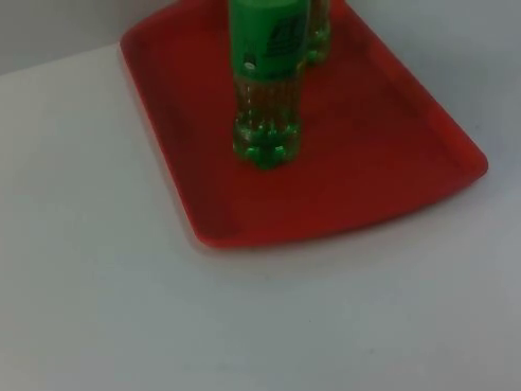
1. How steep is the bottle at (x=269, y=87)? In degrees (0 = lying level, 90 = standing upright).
83°
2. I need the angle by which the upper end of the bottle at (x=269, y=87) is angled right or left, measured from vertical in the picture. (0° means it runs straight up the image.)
2° right
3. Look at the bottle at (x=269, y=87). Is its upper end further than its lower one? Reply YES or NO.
NO
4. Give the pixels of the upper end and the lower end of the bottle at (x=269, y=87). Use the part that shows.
(x=273, y=0) and (x=265, y=169)
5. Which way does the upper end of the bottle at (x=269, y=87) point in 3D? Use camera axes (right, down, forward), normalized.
(0.01, -0.62, -0.78)
